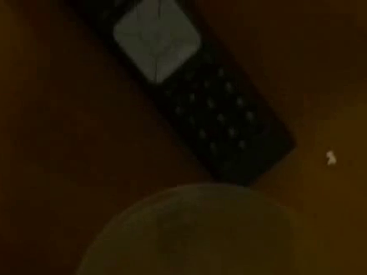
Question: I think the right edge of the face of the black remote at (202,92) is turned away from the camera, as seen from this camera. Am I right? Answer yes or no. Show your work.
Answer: Normal (right, down, forward): x=0.14, y=0.32, z=-0.94
Result: yes

